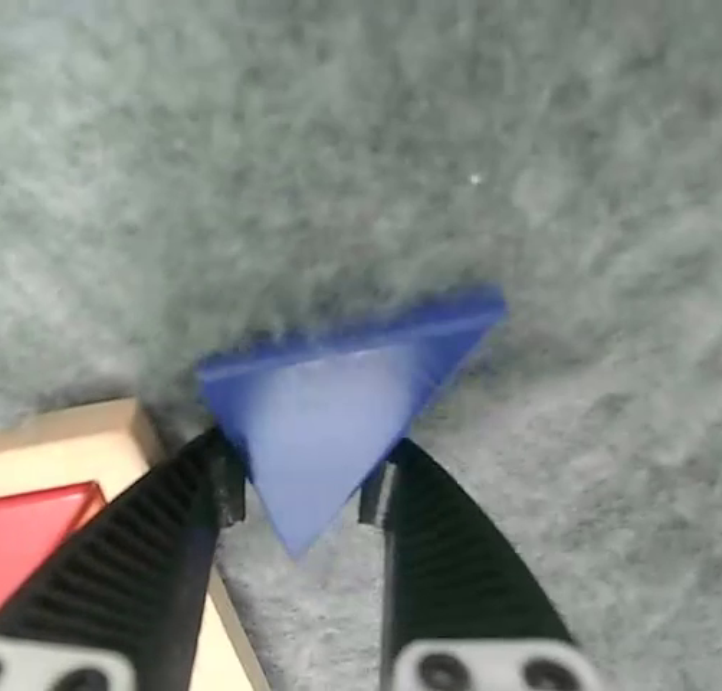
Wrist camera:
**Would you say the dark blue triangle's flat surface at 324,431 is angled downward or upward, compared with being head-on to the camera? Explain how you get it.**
Normal (right, down, forward): (0.03, 0.53, -0.85)
Result: Downward.

